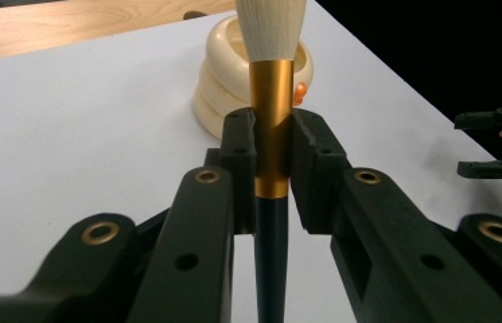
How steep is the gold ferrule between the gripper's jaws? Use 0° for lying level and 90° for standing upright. 40°.
